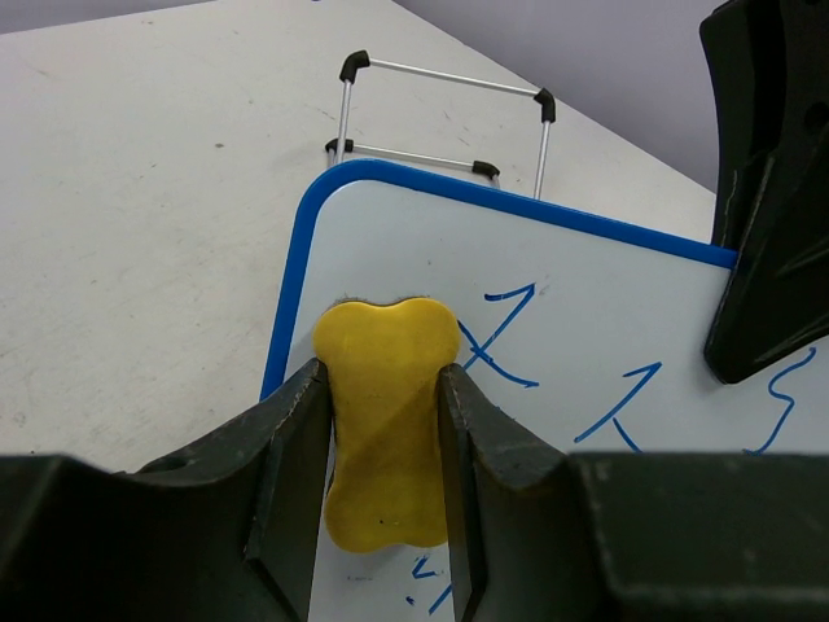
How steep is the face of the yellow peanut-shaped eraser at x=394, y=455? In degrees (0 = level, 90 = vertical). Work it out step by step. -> Normal (right, down, forward): [0.18, 0.17, -0.97]
Up: [0.24, -0.61, -0.75]
Result: 48 deg.
